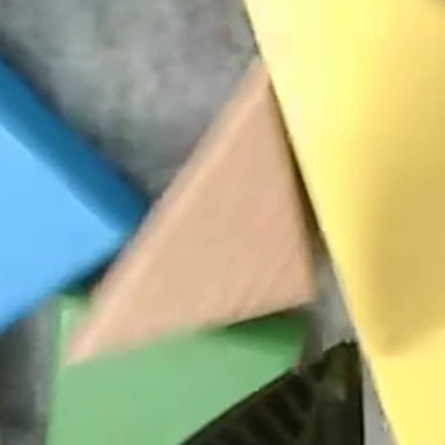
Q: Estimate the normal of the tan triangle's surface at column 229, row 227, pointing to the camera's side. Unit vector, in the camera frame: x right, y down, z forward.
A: x=-0.23, y=0.47, z=-0.85
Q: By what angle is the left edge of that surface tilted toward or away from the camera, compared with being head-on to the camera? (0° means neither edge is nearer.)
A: 15° away
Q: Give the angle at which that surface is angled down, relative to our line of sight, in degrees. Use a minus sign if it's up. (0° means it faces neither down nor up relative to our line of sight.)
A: 29
